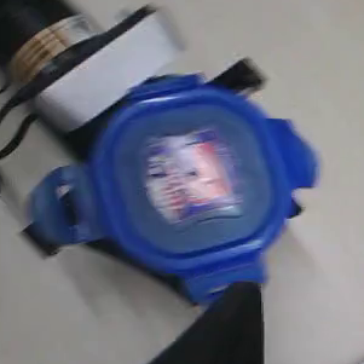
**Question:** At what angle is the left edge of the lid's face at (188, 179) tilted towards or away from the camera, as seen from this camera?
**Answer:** 7 degrees away from the camera

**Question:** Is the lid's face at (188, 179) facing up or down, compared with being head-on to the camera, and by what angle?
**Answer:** 17 degrees up

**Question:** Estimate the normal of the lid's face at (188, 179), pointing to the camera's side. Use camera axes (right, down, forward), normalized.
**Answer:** (-0.13, -0.28, -0.95)

